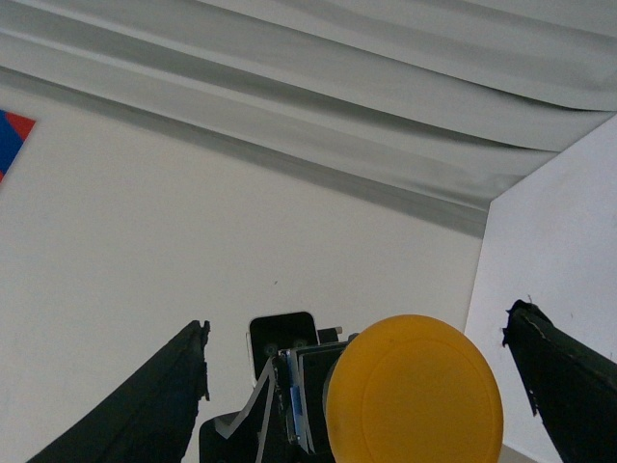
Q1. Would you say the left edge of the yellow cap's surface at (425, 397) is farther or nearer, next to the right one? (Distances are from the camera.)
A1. nearer

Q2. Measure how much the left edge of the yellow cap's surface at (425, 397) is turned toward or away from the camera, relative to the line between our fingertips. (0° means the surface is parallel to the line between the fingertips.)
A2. 9 degrees toward the camera

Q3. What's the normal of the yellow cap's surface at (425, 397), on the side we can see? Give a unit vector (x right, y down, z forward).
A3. (0.16, -0.24, -0.96)

